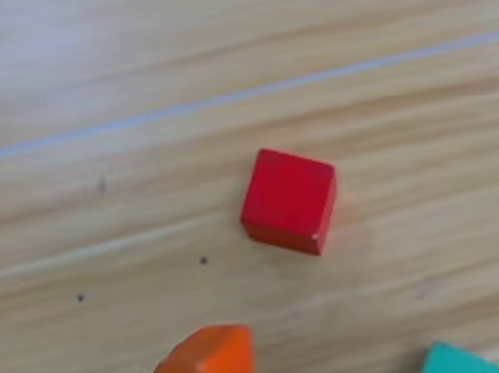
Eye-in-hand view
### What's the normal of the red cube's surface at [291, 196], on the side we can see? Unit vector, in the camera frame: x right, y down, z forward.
(-0.14, -0.34, -0.93)

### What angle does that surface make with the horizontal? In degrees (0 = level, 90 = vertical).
1 deg.

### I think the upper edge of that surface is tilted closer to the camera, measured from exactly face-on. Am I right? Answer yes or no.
No.

